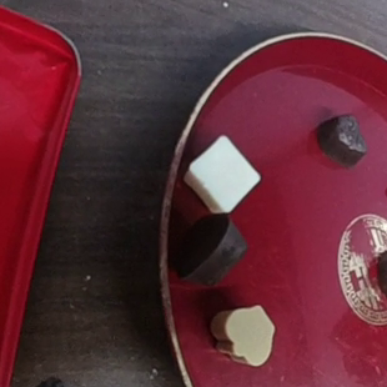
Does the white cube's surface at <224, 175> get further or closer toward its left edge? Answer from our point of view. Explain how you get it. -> Normal (right, down, forward): [0.42, -0.27, -0.87]
Result: Closer.
